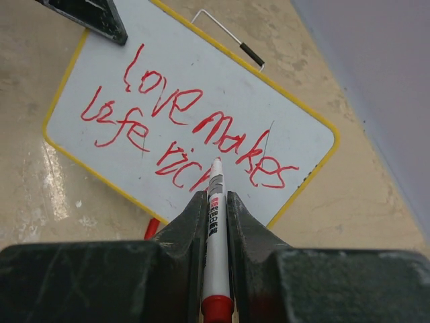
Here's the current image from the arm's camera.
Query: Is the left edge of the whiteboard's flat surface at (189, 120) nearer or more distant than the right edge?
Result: more distant
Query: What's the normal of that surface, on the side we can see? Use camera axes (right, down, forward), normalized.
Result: x=-0.17, y=0.17, z=-0.97
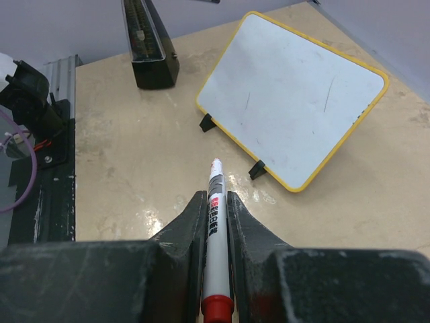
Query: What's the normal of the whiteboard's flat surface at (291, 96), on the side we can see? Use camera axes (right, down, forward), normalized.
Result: x=-0.60, y=-0.11, z=-0.79
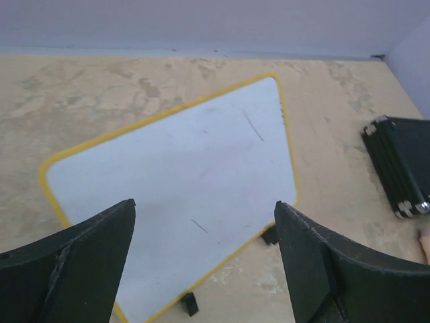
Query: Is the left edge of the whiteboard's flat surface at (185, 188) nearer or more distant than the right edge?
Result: nearer
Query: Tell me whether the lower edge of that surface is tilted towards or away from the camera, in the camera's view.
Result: away
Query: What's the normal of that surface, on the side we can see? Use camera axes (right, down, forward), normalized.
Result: x=0.57, y=0.15, z=-0.80
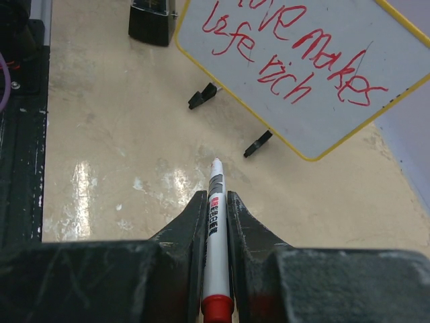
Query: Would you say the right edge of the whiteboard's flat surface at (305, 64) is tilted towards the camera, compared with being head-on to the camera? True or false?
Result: true
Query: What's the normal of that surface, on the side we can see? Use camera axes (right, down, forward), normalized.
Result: x=-0.50, y=0.55, z=-0.67
